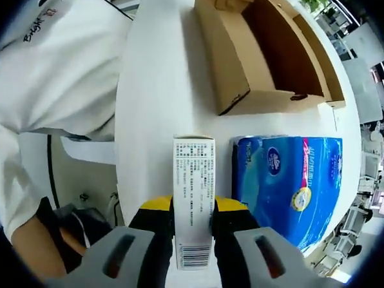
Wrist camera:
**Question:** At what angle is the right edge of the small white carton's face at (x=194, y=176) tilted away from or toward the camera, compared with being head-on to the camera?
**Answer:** away by 3°

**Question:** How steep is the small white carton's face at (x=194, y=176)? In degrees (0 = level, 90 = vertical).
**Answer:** 5°

